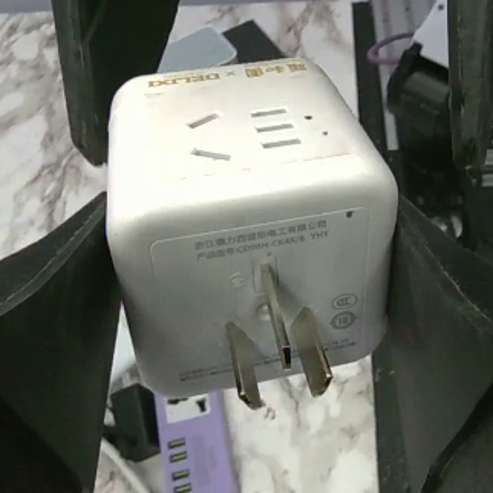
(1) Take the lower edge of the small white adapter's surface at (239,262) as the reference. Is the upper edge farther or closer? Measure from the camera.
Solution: Closer.
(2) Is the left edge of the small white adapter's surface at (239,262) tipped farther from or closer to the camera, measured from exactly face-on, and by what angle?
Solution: 8 deg closer.
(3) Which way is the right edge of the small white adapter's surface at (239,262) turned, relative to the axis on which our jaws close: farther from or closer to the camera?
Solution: Farther.
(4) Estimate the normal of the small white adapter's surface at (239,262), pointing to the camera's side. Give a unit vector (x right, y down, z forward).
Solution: x=0.12, y=0.61, z=-0.79
